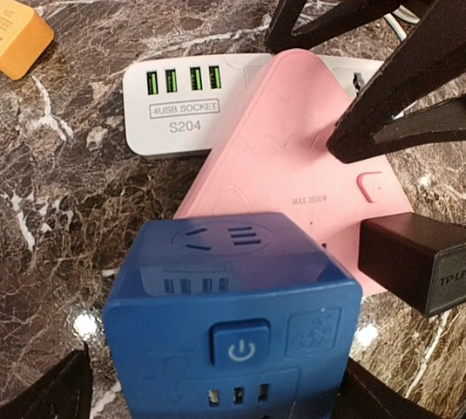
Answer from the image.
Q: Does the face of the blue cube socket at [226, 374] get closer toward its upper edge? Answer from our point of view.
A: Yes.
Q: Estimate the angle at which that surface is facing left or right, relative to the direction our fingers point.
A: Right by 3°.
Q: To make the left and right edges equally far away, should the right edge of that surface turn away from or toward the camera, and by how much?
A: Turn it toward the camera by 9°.
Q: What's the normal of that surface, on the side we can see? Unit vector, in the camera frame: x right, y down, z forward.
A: x=0.14, y=0.20, z=-0.97
